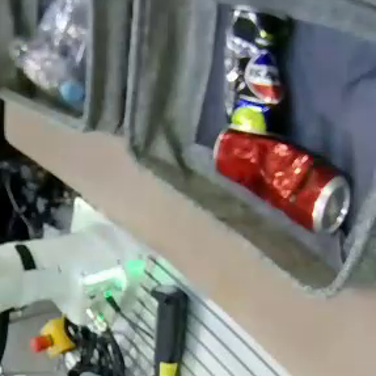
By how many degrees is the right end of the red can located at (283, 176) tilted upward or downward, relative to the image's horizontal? down by 28 degrees
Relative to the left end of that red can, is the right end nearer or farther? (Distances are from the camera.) nearer
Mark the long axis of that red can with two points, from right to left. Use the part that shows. (347, 213) and (216, 144)
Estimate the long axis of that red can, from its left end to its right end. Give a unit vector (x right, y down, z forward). [0.69, 0.37, -0.62]
